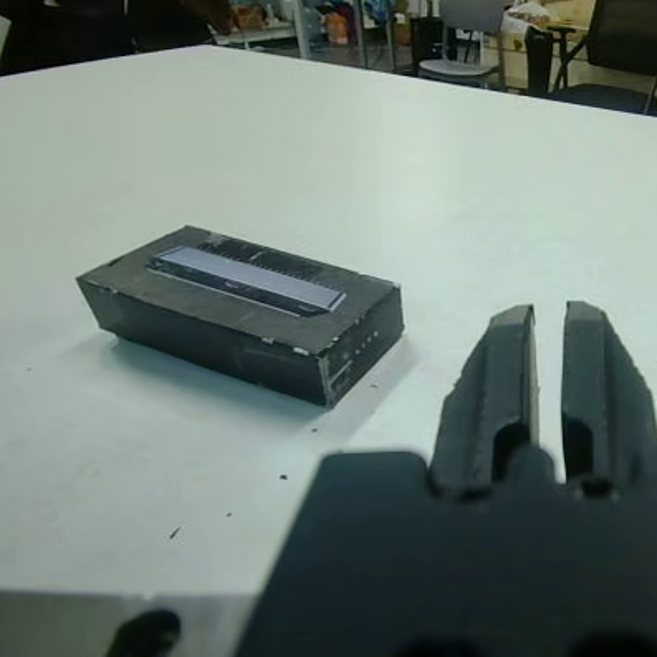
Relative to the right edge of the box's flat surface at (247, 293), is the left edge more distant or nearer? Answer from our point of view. More distant.
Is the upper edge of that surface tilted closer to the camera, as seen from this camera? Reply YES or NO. NO
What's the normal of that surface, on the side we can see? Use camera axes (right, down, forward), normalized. [-0.14, -0.80, -0.58]
